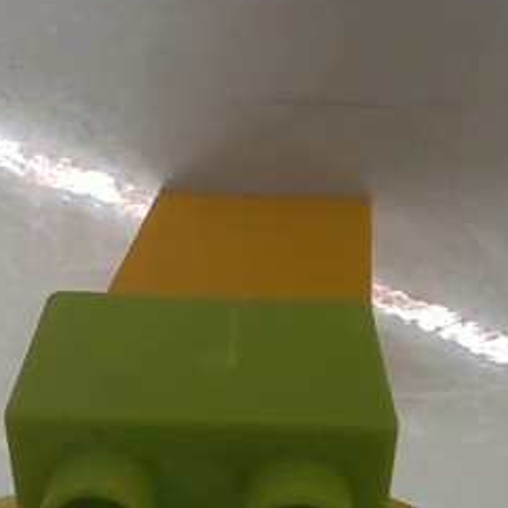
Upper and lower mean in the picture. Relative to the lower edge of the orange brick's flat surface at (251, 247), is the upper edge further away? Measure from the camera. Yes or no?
Yes
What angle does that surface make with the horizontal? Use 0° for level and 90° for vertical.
85 degrees
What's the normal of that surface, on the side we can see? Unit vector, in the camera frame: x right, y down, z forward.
x=0.00, y=-0.82, z=-0.57
